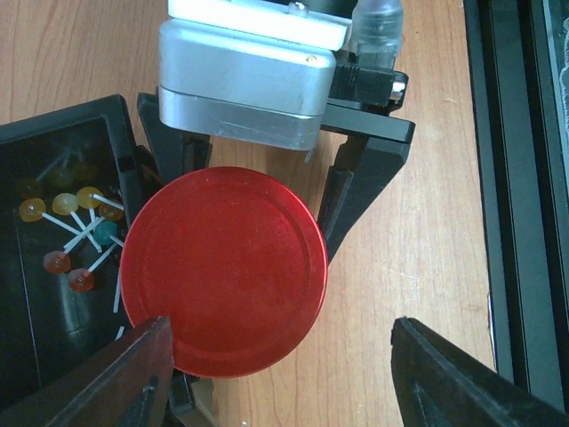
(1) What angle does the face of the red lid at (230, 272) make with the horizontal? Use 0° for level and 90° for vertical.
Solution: 1°
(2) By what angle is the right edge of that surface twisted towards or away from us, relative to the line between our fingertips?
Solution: away by 1°
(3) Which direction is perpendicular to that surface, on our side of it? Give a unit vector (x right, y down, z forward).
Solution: (0.03, -0.19, -0.98)
